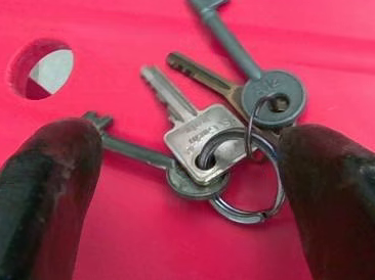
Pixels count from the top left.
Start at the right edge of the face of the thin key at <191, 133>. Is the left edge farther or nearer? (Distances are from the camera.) Farther
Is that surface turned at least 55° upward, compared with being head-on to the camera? No
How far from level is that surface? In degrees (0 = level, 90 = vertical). 12°
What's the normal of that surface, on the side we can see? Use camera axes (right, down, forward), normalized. (-0.16, -0.55, -0.82)
